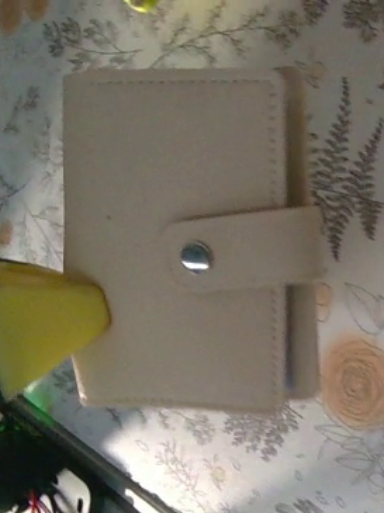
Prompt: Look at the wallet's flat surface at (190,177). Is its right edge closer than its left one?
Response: Yes.

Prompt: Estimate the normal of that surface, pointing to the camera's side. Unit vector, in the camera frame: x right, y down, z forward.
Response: (-0.39, 0.11, -0.92)

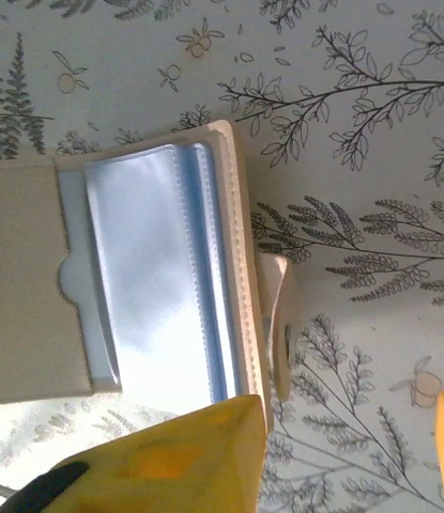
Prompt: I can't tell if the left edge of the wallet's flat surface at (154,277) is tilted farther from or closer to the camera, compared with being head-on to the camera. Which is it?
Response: Farther.

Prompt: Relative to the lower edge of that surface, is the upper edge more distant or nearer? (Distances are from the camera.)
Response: Nearer.

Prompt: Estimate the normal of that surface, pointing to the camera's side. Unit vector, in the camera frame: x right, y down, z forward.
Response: (-0.70, 0.21, -0.69)

